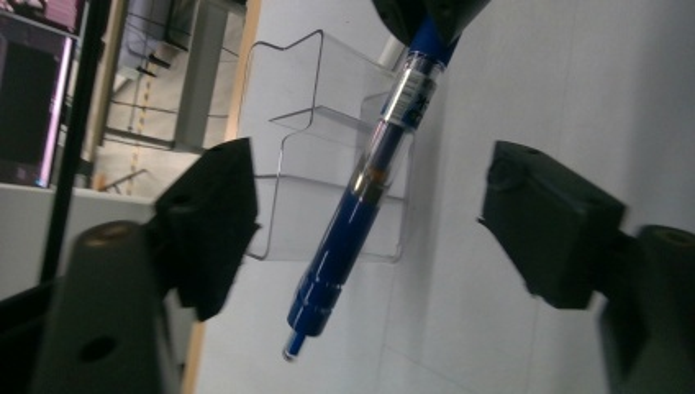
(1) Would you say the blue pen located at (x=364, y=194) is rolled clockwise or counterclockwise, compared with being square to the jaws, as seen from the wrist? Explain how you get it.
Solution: Ends: upper (x=443, y=25); lower (x=287, y=360)
Axis, lower to upper (right, down, forward): [0.42, -0.90, -0.06]
Fingers: [0.00, -0.30, 0.95]
Result: clockwise
